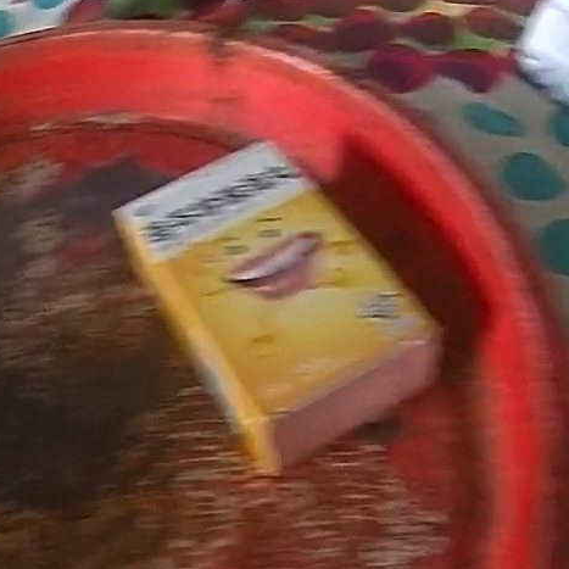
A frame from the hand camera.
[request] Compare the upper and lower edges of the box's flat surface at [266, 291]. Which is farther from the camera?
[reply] upper
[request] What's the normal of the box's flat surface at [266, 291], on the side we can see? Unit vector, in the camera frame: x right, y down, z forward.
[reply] x=-0.09, y=-0.61, z=-0.79
